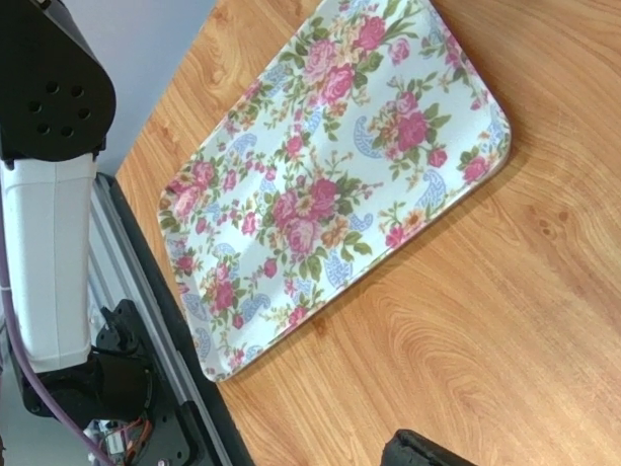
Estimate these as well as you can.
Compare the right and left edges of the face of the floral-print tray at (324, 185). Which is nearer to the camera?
Right
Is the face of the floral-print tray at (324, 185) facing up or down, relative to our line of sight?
Up
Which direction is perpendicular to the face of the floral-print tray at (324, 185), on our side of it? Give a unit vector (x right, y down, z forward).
[-0.65, -0.23, -0.72]
